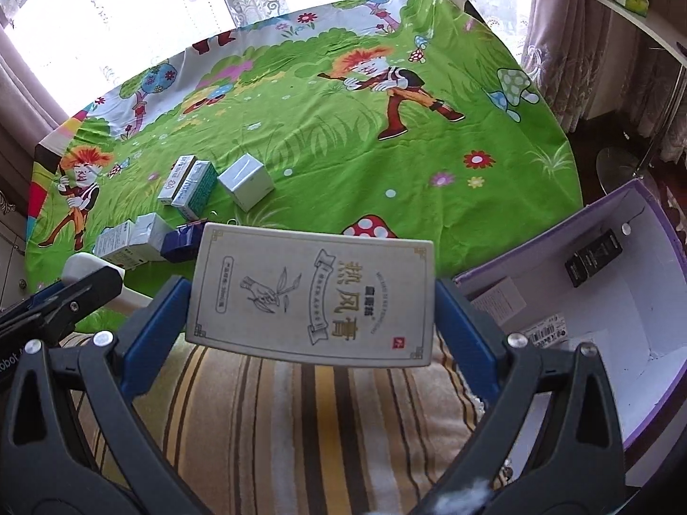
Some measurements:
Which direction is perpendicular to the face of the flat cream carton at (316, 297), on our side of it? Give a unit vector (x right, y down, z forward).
[0.06, -0.24, -0.97]
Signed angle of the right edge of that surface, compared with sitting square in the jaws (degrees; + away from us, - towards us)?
-2
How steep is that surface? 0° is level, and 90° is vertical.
18°.
